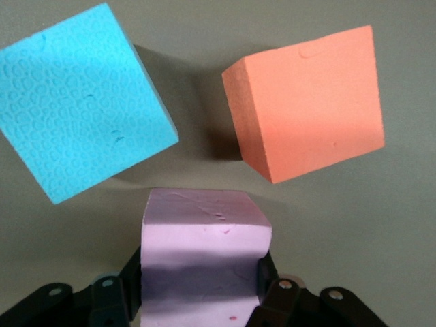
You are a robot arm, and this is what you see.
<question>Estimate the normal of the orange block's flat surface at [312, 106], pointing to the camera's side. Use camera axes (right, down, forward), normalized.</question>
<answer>(0.16, 0.19, -0.97)</answer>
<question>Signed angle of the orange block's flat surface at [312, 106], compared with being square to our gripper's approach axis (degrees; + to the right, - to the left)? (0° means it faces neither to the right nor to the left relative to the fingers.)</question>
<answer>10</answer>
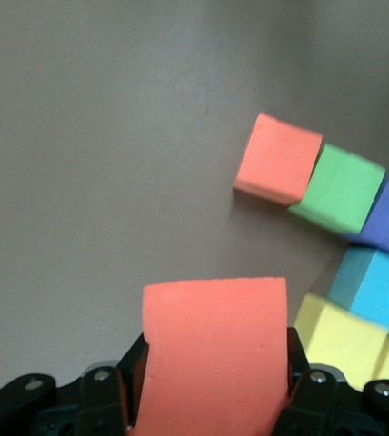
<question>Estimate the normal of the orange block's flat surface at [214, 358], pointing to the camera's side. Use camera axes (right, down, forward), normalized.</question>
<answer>(-0.21, -0.49, -0.85)</answer>
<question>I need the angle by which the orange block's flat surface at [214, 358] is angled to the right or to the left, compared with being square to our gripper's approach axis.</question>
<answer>5° left</answer>
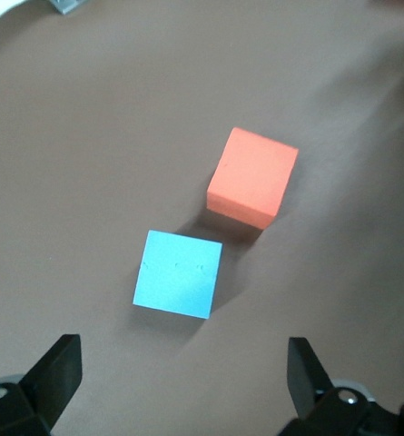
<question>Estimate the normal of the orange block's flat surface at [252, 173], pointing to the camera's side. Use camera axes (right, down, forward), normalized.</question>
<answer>(-0.02, -0.23, -0.97)</answer>
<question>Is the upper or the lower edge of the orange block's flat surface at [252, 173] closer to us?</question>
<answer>lower</answer>
